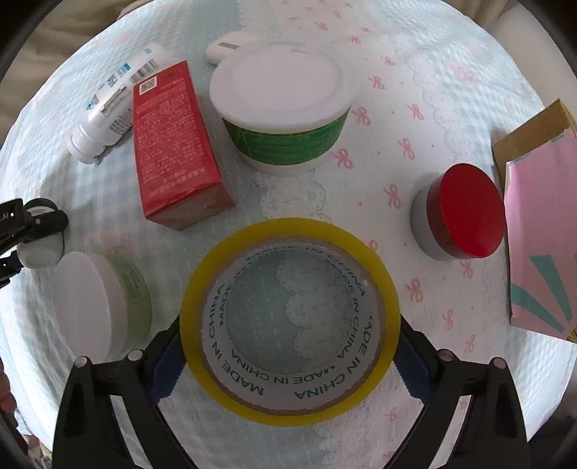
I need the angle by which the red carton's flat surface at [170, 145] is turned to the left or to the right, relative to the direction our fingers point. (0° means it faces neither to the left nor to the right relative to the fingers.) 1° to the right
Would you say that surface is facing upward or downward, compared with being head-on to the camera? upward
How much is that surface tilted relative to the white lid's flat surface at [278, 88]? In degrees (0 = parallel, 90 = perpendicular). 7°
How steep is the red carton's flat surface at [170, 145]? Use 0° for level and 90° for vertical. 3°
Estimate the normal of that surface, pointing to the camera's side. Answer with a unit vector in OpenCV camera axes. x=0.02, y=-0.16, z=-0.99
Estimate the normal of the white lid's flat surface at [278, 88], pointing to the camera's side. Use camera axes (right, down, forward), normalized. x=0.00, y=-0.04, z=-1.00
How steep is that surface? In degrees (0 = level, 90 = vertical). 5°
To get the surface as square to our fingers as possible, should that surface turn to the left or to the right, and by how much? 0°
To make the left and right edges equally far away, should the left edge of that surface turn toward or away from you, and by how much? turn it 3° toward me
